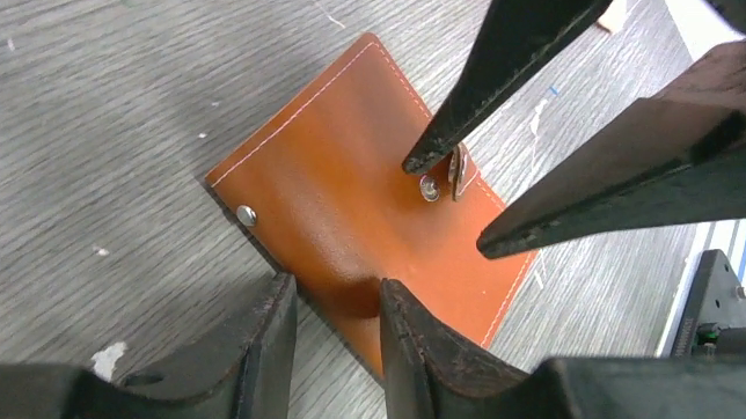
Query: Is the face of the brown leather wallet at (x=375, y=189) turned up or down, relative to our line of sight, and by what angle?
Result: 13° up
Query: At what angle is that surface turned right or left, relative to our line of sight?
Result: 31° right
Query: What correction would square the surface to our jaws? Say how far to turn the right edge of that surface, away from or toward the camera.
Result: Turn it 27° toward the camera
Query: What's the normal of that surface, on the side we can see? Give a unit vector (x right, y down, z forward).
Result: [0.50, -0.16, -0.85]
